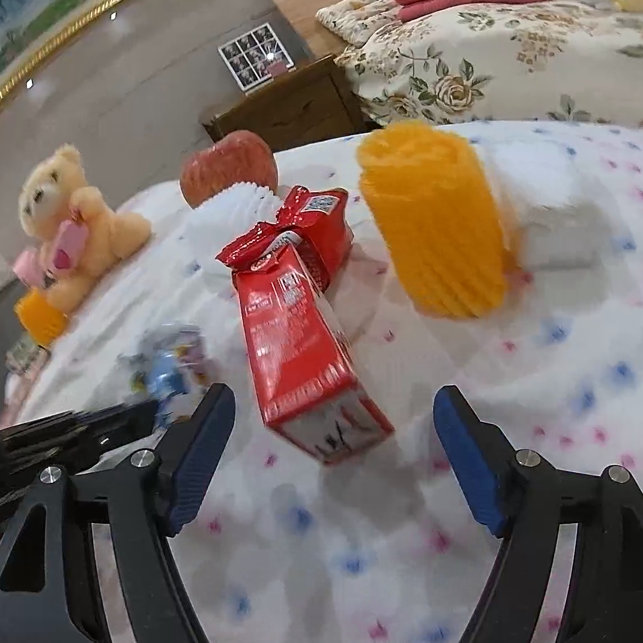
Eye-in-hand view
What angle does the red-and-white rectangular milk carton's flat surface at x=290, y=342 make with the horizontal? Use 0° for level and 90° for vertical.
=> 4 degrees.
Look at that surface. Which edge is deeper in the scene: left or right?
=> Left.
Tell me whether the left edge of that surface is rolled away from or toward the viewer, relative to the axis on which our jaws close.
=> Away.
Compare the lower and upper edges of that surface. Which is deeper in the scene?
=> Upper.
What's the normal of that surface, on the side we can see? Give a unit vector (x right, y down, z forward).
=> [-0.36, -0.61, -0.71]
